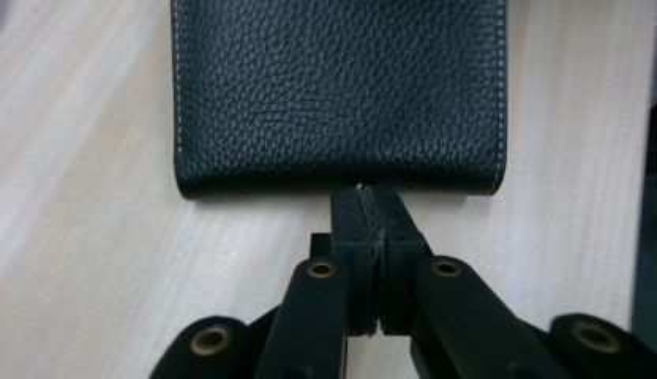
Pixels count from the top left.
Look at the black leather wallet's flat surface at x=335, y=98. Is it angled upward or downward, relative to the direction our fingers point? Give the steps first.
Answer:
Normal (right, down, forward): x=-0.03, y=-0.11, z=-0.99
Fingers: x=0.02, y=-0.30, z=0.95
Result: upward
